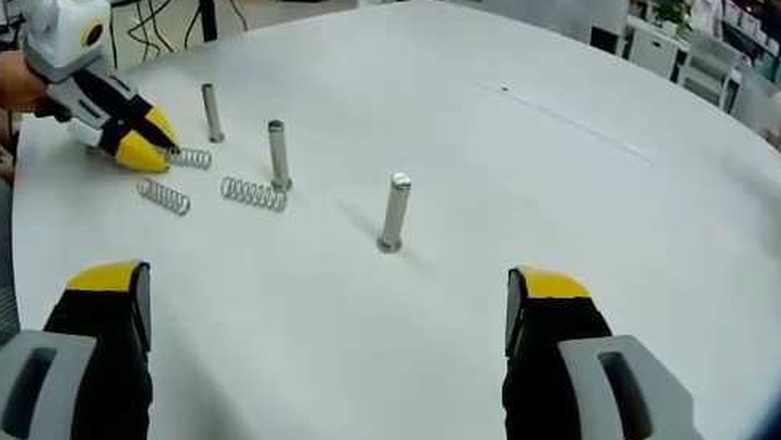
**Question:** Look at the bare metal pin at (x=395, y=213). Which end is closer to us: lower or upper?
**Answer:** Upper.

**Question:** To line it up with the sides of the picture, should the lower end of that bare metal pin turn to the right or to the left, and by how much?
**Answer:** Turn it 12° right.

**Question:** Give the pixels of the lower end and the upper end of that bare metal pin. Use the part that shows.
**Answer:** (x=386, y=253) and (x=403, y=174)

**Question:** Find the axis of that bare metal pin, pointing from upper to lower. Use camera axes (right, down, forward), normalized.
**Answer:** (-0.13, 0.69, 0.71)

